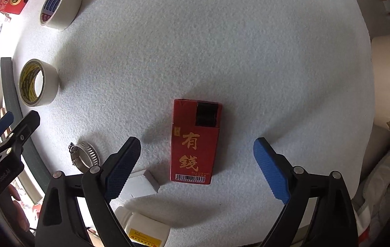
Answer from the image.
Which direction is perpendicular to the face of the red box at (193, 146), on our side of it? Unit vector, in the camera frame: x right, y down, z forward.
x=-0.03, y=0.27, z=-0.96

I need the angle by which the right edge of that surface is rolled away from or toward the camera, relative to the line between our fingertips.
1° toward

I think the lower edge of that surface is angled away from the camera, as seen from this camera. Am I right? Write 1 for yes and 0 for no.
1

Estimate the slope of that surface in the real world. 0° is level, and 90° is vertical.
1°

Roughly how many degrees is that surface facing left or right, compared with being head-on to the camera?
3° left

